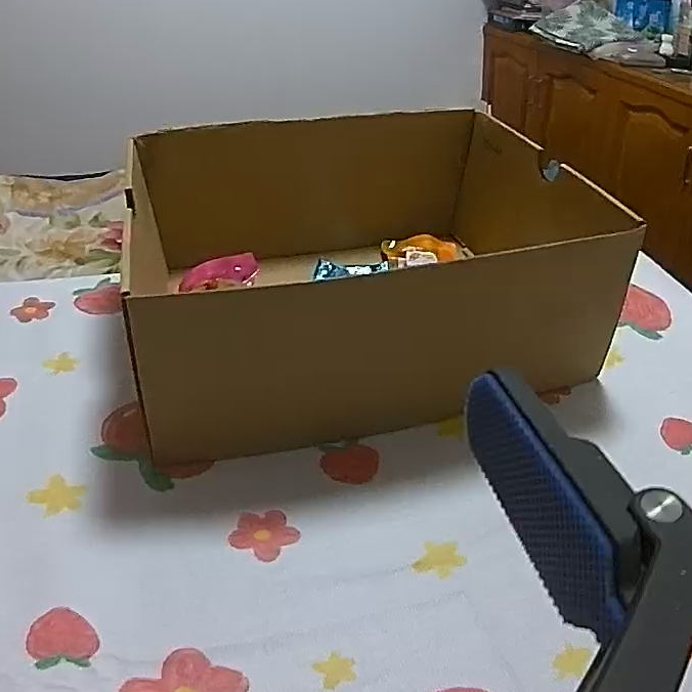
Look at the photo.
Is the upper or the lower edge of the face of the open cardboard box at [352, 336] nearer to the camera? the upper edge
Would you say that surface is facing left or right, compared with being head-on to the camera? right
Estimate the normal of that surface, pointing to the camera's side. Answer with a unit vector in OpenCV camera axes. [0.28, 0.64, -0.72]
